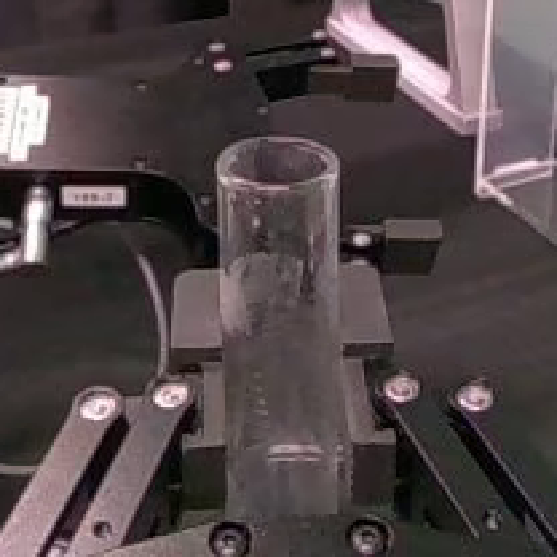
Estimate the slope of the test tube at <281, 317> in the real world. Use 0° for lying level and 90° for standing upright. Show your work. Ends: lower <287, 518>; upper <275, 137>
Axis, upper to lower (right, down, forward): x=0.02, y=0.97, z=0.22
Up: x=0.00, y=-0.81, z=-0.59
Result: 67 deg
